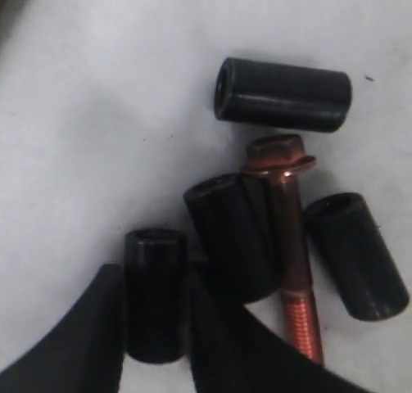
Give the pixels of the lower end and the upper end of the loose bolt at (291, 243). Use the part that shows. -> (307, 364) and (276, 135)
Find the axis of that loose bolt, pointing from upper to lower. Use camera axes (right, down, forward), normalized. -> x=0.15, y=0.96, z=0.22
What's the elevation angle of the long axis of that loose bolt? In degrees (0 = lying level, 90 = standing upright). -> 4°
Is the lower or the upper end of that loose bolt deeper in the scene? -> the lower end
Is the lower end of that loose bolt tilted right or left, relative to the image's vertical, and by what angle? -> 8° right
